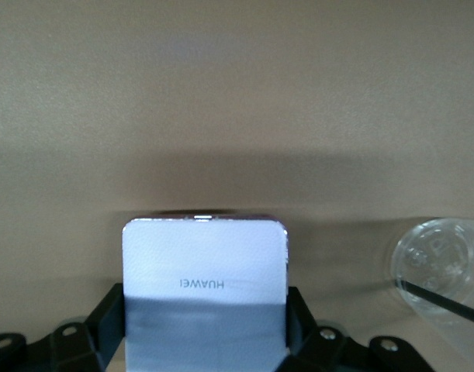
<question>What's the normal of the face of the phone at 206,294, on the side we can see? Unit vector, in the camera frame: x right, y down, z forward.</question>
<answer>[-0.04, 0.02, -1.00]</answer>
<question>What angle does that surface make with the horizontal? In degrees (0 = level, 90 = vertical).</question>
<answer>13 degrees.</answer>
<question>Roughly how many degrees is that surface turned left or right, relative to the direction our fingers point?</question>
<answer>4 degrees left.</answer>
